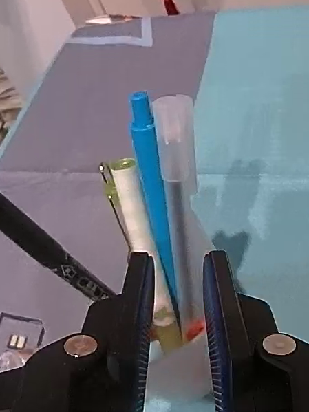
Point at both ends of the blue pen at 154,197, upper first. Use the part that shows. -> 135,92 and 175,302
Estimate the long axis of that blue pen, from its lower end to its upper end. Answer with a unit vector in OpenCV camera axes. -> x=-0.16, y=-0.86, z=-0.49
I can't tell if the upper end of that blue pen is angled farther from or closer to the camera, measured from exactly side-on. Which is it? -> closer
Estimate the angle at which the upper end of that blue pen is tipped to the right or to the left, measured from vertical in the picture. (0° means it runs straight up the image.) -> 11° left
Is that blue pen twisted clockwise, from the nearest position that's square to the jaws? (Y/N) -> N
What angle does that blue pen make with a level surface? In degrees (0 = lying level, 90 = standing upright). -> 61°
